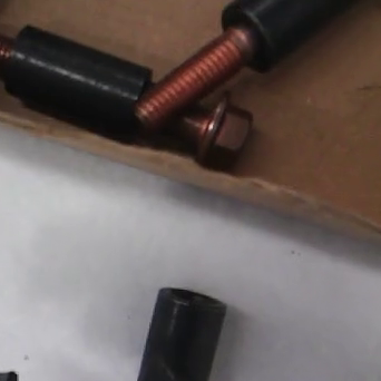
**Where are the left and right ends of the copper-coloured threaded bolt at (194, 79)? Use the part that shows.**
(140, 120) and (252, 35)

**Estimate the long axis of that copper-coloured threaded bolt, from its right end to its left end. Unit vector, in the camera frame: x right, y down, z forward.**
x=-0.77, y=0.59, z=-0.23

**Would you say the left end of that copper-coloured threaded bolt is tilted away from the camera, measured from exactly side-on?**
Nope

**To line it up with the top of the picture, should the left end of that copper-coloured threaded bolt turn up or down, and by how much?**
Turn it up by 37 degrees

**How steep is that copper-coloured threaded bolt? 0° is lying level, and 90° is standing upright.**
10 degrees

